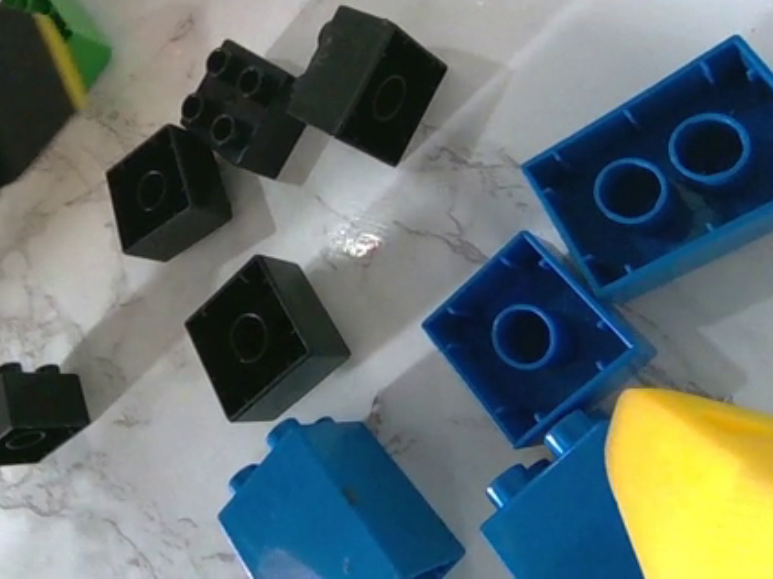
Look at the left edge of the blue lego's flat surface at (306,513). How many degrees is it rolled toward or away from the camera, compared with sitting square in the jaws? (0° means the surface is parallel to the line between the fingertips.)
Away by 38°.

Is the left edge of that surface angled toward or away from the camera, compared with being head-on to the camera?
Away.

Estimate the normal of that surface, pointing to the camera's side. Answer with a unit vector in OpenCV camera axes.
[-0.47, -0.11, -0.87]

